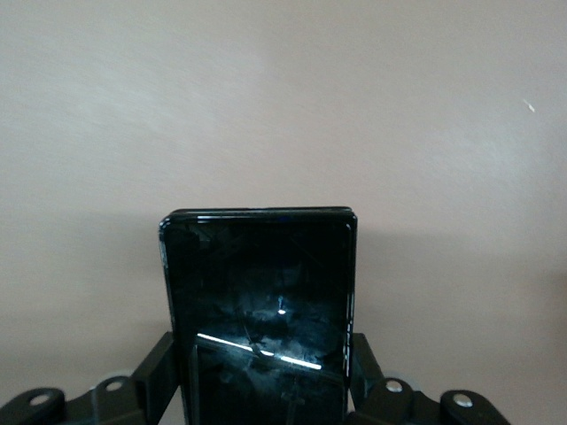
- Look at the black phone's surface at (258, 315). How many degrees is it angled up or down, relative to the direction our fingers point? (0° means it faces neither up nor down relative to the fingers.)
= down by 6 degrees
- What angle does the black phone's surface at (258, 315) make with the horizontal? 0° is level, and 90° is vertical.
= 13 degrees
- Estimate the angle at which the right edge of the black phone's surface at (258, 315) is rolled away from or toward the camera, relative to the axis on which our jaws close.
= toward by 3 degrees
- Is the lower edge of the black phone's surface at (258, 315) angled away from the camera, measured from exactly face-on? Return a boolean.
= true
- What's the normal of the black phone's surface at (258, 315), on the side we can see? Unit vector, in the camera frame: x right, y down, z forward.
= [-0.06, 0.18, -0.98]
